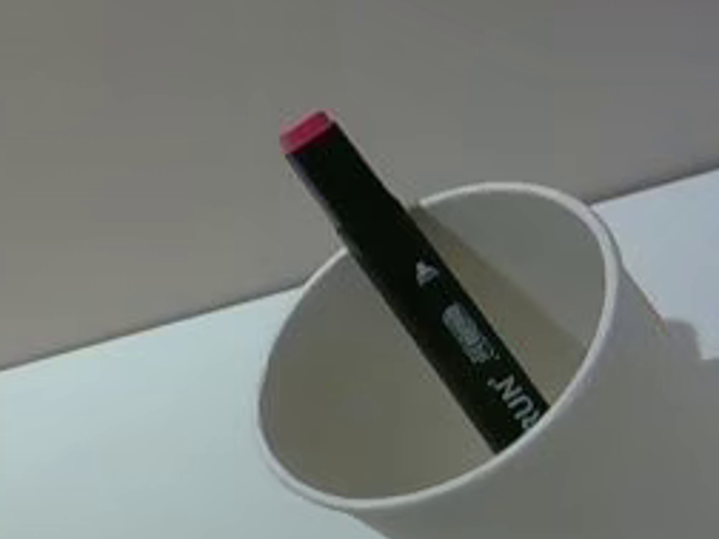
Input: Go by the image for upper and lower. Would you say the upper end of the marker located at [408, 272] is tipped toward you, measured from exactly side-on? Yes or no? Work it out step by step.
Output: Ends: upper [299, 121]; lower [526, 436]
Axis, lower to upper (right, down, forward): (-0.54, -0.83, -0.12)
Result: yes
